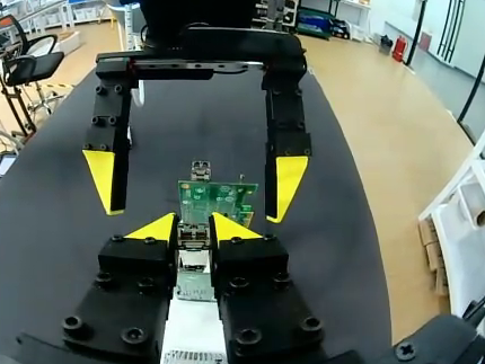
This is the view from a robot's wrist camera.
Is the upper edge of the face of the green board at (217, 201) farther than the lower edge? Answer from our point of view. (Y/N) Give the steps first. Normal (right, down, forward): (0.07, 0.77, -0.63)
Result: N
